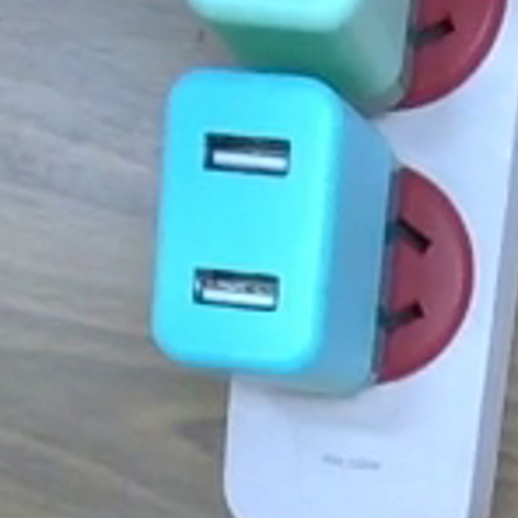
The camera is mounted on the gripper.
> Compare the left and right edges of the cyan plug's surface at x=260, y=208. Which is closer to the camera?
Right
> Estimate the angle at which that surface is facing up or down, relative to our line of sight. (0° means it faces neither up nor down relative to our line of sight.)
9 deg up
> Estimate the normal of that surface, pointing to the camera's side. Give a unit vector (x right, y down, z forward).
(-0.18, -0.13, -0.98)
